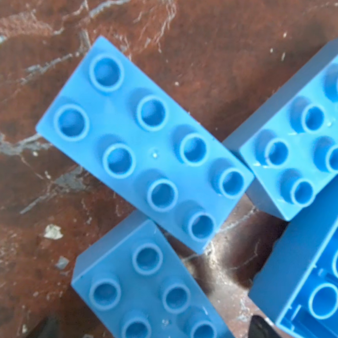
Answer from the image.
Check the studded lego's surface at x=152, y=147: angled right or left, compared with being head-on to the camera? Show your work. Normal (right, down, forward): x=0.25, y=0.05, z=-0.97
Result: right
